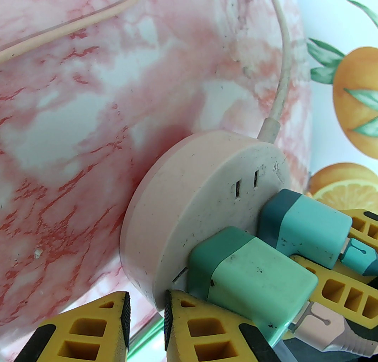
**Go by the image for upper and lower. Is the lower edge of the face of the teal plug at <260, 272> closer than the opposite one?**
yes

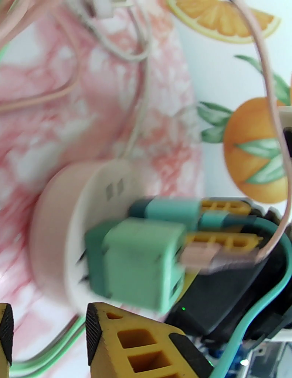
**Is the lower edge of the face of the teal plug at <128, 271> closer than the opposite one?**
no

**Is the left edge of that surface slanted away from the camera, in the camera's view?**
yes

